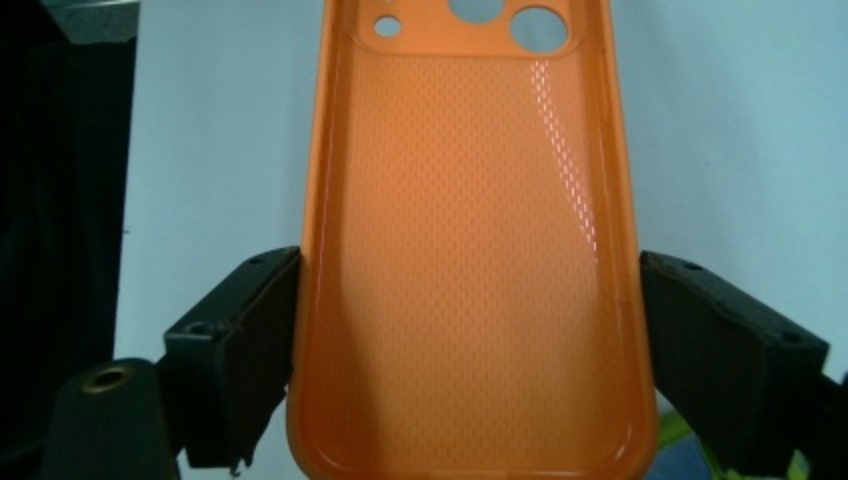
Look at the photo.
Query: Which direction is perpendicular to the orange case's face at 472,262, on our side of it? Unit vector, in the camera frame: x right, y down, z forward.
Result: (-0.01, -0.25, -0.97)
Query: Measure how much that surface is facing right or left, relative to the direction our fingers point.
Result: left by 1 degree
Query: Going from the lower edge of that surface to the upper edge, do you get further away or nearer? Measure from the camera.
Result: further away
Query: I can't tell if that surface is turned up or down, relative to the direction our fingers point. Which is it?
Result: up
